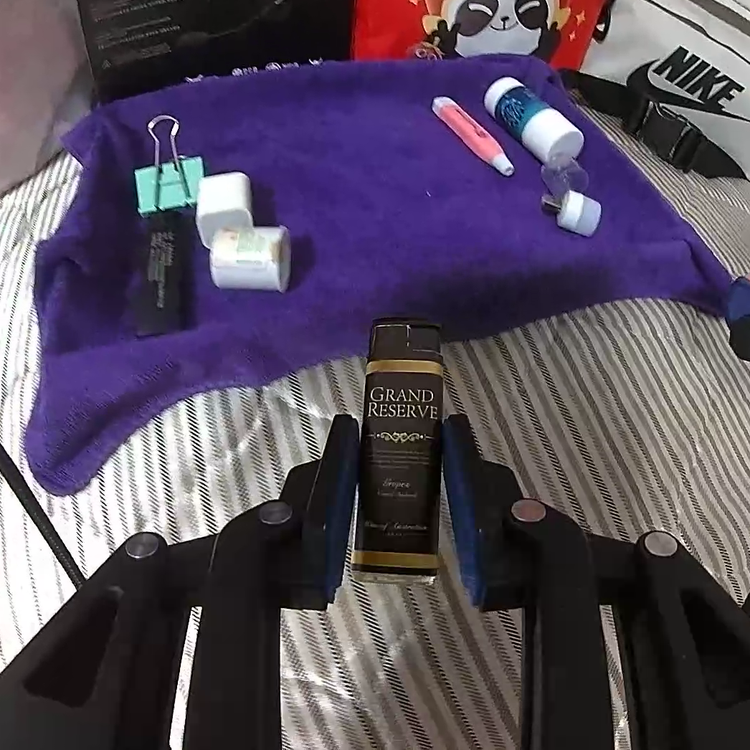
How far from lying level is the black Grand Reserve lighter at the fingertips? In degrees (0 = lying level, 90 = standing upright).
5°
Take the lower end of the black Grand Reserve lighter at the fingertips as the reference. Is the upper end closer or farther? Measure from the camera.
Farther
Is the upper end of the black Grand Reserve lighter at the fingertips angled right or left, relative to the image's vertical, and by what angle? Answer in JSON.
{"direction": "right", "degrees": 4}
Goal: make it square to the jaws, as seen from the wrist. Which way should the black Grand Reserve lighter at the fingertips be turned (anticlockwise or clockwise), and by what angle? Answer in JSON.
{"turn": "anticlockwise", "degrees": 5}
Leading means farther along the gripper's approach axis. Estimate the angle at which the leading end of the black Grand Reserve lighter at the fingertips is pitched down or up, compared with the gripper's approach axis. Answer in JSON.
{"direction": "up", "degrees": 46}
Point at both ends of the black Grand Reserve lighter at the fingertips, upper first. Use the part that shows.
column 409, row 319 and column 391, row 582
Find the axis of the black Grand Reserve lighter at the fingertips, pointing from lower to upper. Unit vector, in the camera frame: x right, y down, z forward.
x=0.09, y=-0.93, z=0.36
